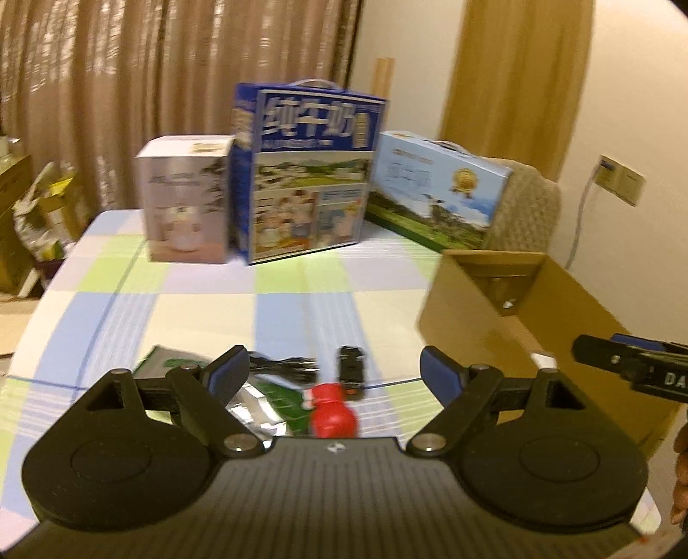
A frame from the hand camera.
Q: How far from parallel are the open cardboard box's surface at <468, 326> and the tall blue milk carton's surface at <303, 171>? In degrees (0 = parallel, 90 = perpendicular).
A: 70°
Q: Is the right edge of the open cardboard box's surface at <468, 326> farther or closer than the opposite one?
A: closer
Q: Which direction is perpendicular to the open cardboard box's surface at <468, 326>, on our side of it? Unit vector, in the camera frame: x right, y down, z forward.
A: (-0.96, 0.04, -0.27)
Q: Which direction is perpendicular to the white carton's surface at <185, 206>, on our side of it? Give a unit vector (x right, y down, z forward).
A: (0.20, 0.60, -0.77)
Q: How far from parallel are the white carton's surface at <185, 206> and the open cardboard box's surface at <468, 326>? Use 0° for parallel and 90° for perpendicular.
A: 88°
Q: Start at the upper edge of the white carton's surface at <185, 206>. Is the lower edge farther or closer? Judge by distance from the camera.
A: farther
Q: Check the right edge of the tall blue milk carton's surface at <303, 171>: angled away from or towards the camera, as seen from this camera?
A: away
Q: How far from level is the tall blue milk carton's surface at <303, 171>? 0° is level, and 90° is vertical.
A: 89°
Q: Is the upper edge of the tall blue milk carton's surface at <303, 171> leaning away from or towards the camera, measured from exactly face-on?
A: towards
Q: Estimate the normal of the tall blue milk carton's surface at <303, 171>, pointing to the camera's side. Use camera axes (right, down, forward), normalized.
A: (0.55, 0.55, -0.62)
